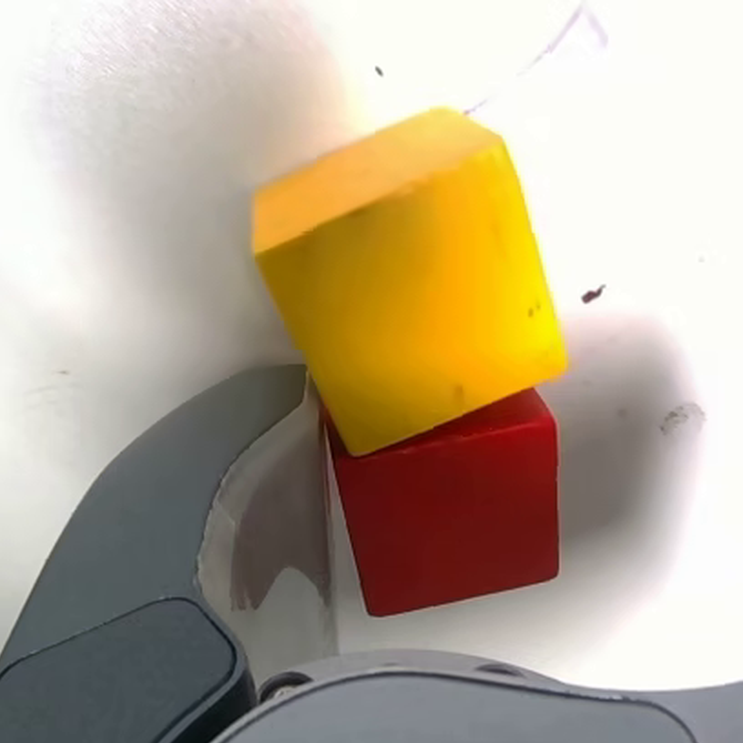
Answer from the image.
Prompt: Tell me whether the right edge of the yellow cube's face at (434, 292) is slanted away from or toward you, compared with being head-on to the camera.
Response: away

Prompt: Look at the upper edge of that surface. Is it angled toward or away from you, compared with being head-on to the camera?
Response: toward

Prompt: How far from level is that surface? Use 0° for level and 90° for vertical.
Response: 6°

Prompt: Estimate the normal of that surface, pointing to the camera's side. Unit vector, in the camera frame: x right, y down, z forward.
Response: (0.13, 0.35, -0.93)

